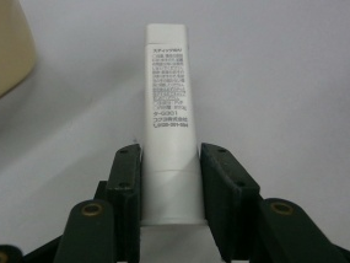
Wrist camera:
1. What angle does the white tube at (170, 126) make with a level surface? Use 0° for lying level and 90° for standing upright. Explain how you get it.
Ends: upper (165, 24); lower (174, 224)
Axis, lower to upper (right, down, forward): (-0.05, -0.92, 0.40)
Up: (0.16, -0.46, -0.87)
Result: 4 deg
